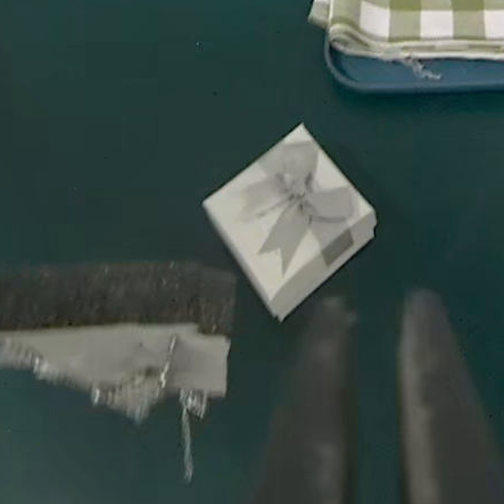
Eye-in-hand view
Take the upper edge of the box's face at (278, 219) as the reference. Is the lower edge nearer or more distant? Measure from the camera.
nearer

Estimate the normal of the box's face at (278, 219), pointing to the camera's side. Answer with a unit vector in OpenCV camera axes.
[-0.21, -0.42, -0.88]

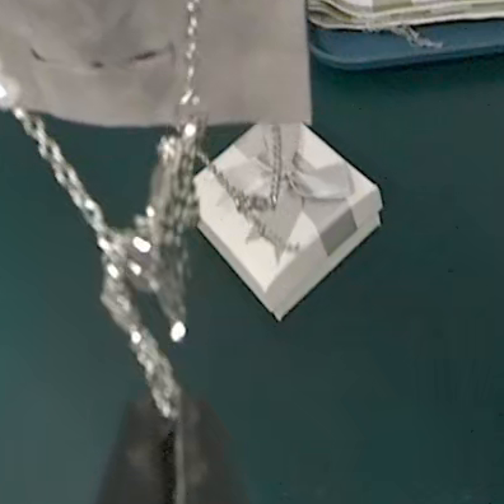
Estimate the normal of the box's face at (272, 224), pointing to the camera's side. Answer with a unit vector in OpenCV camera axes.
[-0.21, -0.49, -0.85]

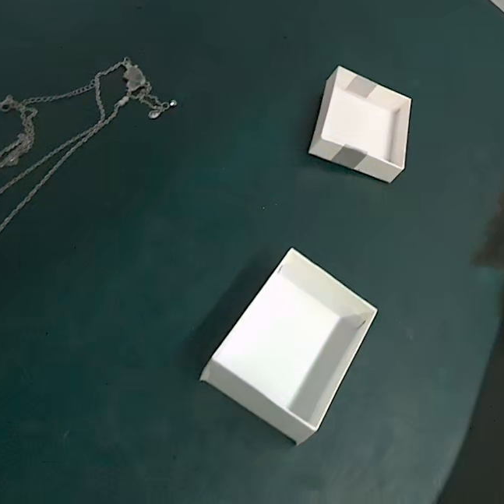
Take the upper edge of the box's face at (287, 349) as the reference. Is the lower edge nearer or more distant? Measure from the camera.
nearer

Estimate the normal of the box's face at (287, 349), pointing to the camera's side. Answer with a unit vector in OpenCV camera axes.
[0.25, -0.35, -0.90]

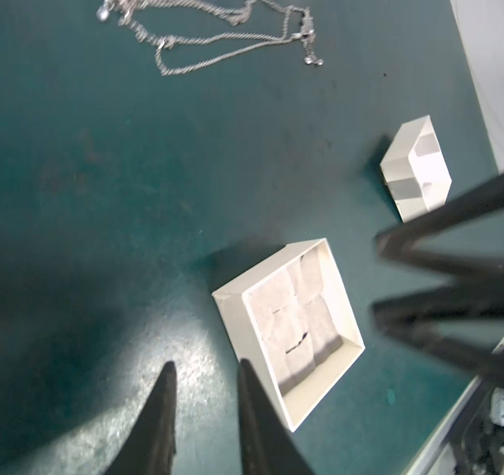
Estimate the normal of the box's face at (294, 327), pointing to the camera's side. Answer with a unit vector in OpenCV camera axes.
[0.60, -0.10, -0.80]

